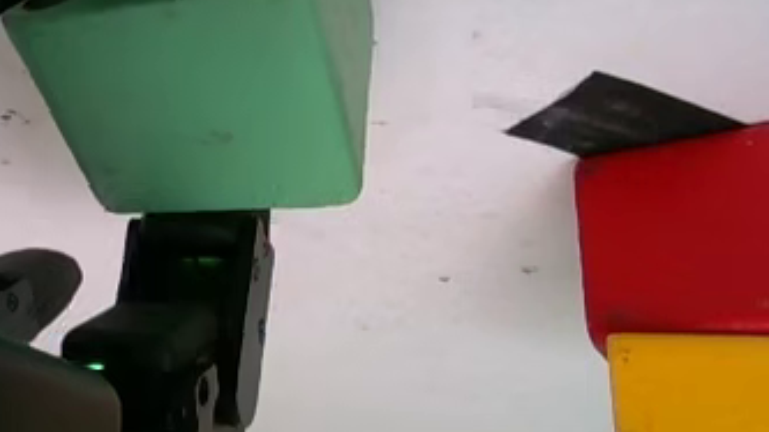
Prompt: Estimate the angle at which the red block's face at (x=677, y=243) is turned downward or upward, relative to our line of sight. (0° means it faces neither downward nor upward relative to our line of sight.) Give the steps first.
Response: Normal (right, down, forward): x=-0.35, y=-0.47, z=-0.81
Result: Upward by 27 deg.

